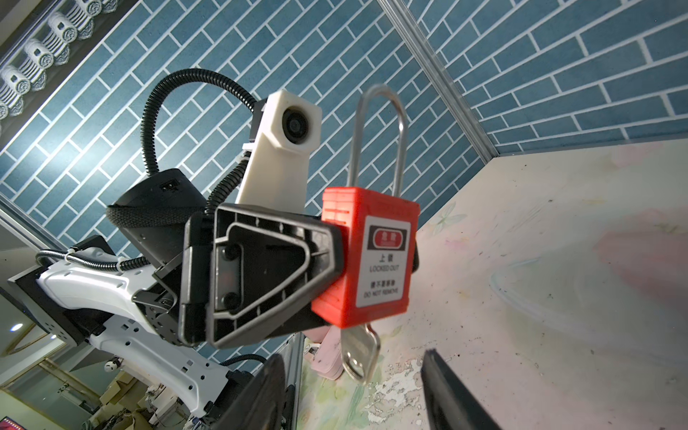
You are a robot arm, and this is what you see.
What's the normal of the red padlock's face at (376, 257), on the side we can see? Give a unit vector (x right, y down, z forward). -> (0.62, 0.03, -0.78)
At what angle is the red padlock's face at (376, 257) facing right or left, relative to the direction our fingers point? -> 41 degrees right
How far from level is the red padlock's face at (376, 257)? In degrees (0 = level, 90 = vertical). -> 73 degrees
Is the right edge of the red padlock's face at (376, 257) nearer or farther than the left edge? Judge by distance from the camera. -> Farther
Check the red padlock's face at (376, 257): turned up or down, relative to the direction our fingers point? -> Up
